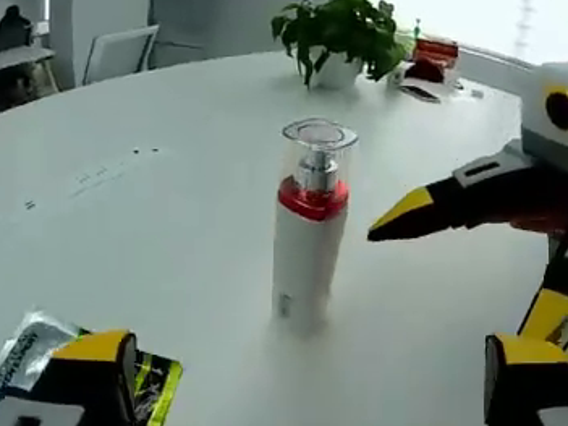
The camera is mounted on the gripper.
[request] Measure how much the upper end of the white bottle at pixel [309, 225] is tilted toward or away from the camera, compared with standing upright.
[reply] Away from the camera by 5°
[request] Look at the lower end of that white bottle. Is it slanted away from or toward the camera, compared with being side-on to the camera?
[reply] Away from the camera
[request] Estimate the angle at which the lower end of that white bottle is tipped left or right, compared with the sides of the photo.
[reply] Left by 7°
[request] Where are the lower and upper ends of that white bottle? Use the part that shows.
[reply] [295, 330] and [322, 119]
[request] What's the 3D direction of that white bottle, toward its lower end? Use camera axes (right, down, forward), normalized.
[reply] (-0.08, 0.87, 0.49)
